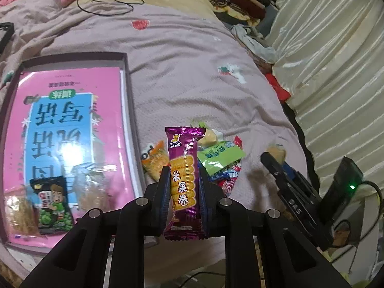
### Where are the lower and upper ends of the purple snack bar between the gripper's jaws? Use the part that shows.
(186,239) and (182,126)

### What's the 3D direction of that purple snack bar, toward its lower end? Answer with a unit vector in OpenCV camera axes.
(0.05, 0.94, -0.33)

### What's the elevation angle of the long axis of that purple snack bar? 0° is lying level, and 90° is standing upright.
3°

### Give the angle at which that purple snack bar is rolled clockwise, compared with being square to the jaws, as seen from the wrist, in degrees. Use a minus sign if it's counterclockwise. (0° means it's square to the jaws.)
-3

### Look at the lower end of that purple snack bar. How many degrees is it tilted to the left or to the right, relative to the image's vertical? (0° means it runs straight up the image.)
right by 2°

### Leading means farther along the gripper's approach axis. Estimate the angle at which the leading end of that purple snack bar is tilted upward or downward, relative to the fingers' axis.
up by 50°

